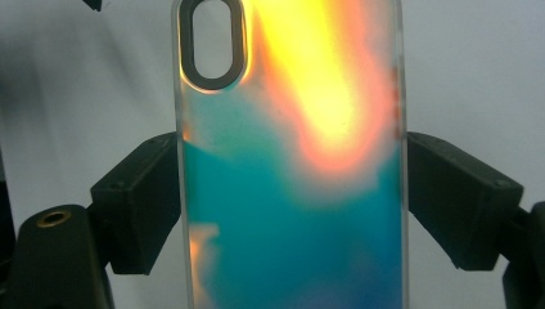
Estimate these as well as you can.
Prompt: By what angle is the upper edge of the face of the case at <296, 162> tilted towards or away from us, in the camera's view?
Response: 2 deg towards.

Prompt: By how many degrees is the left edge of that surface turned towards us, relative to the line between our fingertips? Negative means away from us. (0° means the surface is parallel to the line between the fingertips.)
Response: 0

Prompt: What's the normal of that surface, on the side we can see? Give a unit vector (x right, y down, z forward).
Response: x=0.01, y=0.01, z=-1.00

